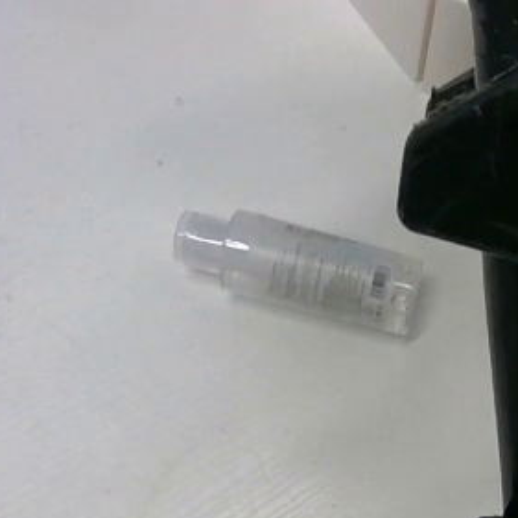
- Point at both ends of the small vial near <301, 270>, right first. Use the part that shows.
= <416, 298> and <174, 239>
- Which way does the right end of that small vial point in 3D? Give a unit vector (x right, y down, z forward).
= (0.95, 0.20, -0.25)
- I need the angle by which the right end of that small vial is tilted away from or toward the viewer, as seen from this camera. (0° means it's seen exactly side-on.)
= Toward the viewer by 12°.
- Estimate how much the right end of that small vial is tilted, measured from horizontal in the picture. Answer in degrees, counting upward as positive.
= -14
